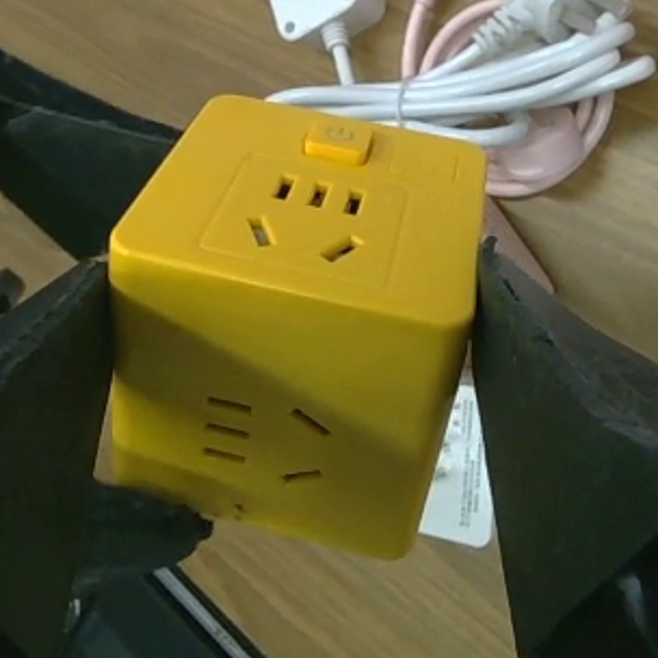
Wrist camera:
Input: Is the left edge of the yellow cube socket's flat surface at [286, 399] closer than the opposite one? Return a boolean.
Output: false
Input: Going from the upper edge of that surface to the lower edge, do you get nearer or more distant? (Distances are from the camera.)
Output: more distant
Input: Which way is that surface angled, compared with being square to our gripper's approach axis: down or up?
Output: up
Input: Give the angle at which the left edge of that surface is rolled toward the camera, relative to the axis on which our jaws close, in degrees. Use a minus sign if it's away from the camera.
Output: -10
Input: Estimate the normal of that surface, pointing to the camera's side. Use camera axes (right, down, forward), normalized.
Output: (-0.17, 0.63, -0.76)
